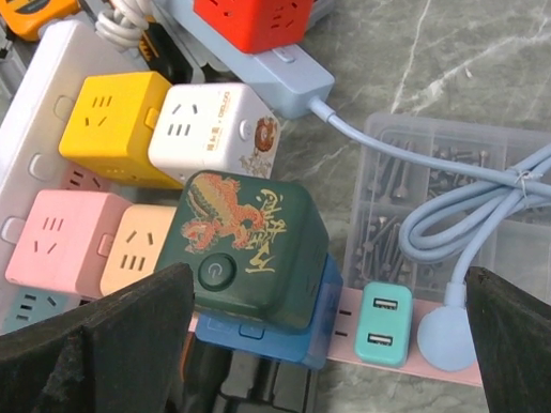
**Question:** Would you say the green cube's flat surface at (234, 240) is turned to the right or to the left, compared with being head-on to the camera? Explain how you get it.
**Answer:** Normal (right, down, forward): [-0.21, -0.27, -0.94]
Result: Left

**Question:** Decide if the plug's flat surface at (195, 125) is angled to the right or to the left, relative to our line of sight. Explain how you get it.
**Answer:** Normal (right, down, forward): [-0.41, -0.35, -0.84]
Result: Left

